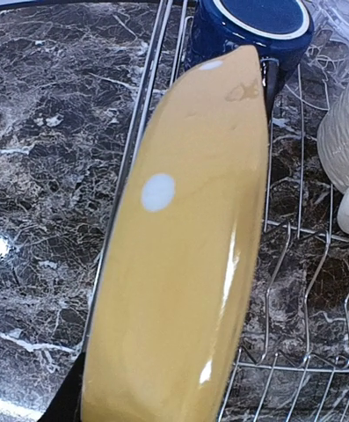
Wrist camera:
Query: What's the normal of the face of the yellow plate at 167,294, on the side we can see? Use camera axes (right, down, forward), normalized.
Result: x=-0.28, y=-0.26, z=-0.92
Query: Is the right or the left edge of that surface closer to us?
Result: right
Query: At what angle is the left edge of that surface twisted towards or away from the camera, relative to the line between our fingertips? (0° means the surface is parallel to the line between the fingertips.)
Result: away by 25°
